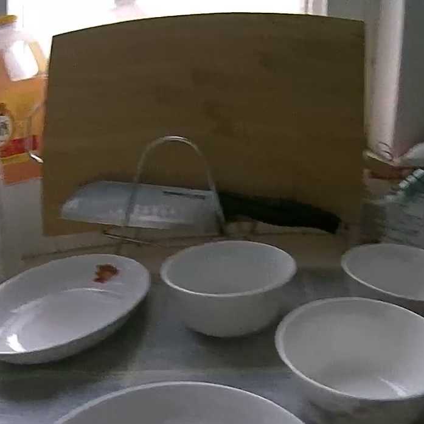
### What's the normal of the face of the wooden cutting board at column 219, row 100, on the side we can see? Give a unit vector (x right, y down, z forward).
(-0.07, -0.04, -1.00)

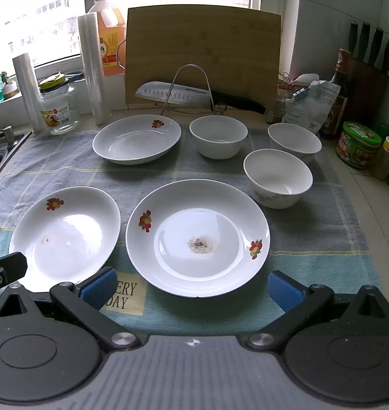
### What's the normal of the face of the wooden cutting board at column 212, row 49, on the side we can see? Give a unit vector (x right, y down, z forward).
(-0.03, 0.47, -0.88)

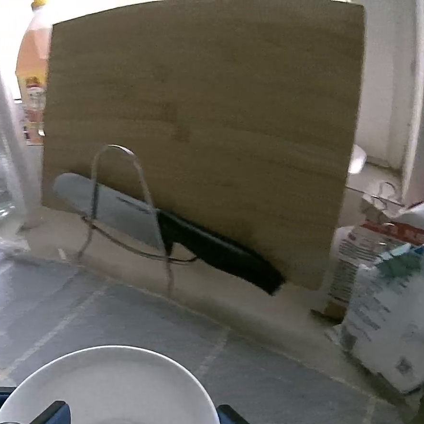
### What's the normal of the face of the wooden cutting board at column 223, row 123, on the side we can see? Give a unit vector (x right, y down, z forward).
(-0.44, 0.09, -0.89)

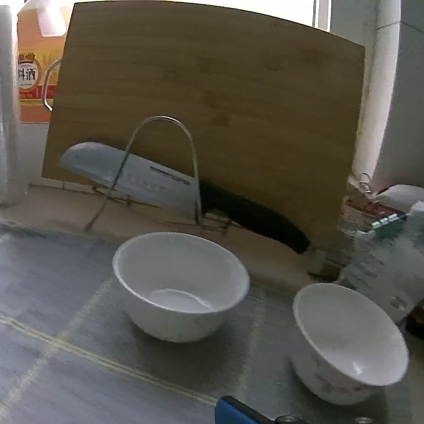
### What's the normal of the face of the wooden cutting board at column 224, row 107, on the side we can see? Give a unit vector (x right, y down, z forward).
(-0.10, 0.05, -0.99)

